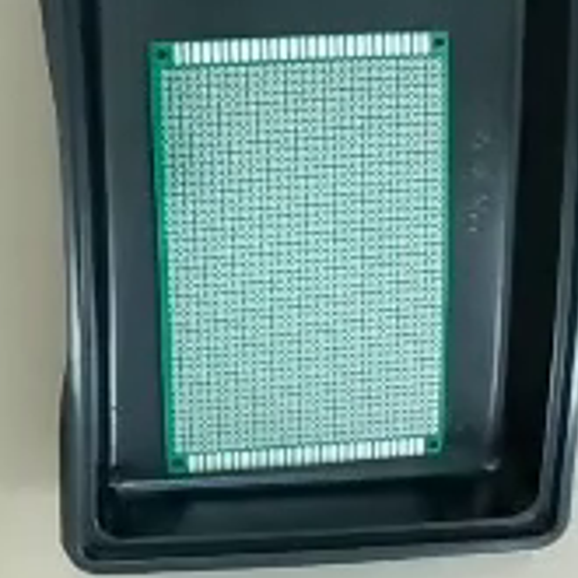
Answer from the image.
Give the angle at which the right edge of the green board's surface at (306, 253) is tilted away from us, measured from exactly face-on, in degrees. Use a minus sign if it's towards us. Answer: 12
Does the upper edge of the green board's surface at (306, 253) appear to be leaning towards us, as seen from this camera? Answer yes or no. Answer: Yes.
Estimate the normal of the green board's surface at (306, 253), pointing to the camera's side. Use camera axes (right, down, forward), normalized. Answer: x=0.19, y=0.28, z=-0.94
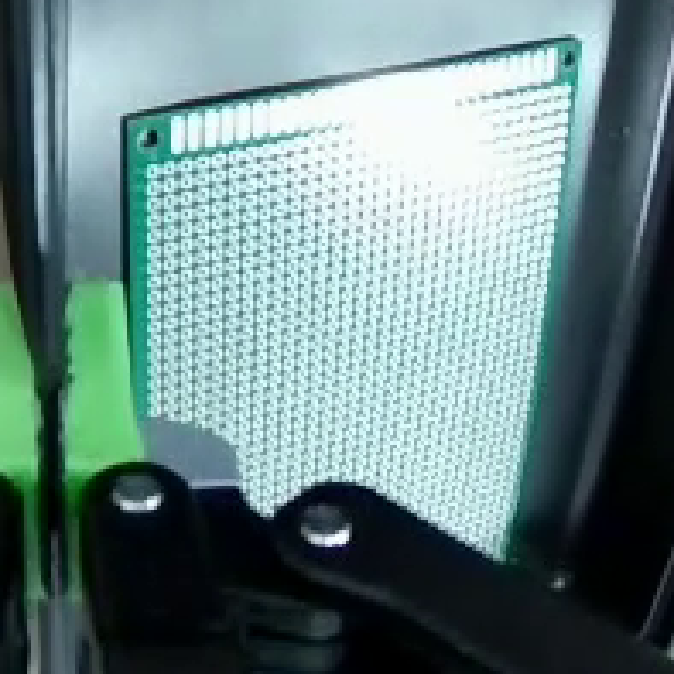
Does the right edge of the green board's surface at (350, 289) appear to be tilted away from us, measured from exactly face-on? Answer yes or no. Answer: Yes.
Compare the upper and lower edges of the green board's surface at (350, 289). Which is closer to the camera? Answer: Upper.
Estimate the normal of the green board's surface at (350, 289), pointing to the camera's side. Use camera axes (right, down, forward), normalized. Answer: x=0.48, y=0.49, z=-0.73
